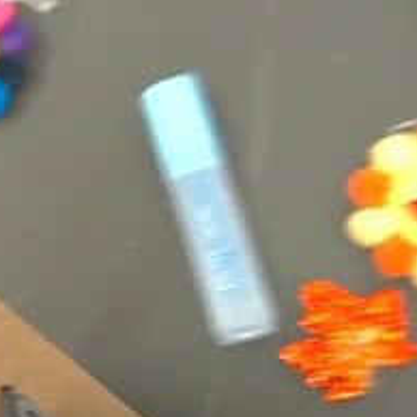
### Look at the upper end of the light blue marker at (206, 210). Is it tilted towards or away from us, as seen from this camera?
away

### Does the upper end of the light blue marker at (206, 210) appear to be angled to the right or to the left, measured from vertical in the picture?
left

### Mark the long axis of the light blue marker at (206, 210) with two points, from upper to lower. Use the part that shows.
(167, 80) and (246, 341)

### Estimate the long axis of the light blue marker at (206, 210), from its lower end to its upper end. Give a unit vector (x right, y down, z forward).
(-0.27, -0.90, 0.33)

